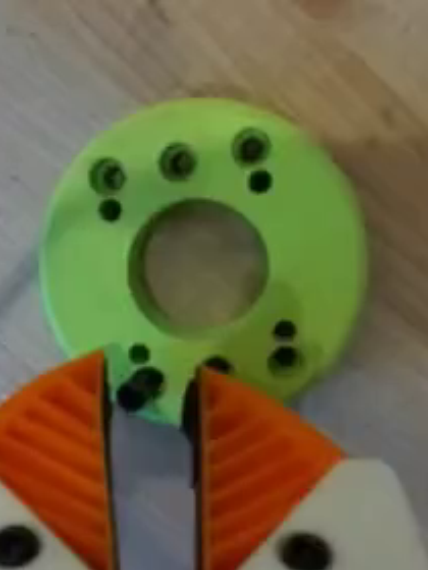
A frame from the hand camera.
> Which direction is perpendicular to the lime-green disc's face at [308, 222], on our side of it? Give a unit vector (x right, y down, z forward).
[-0.05, 0.13, -0.99]
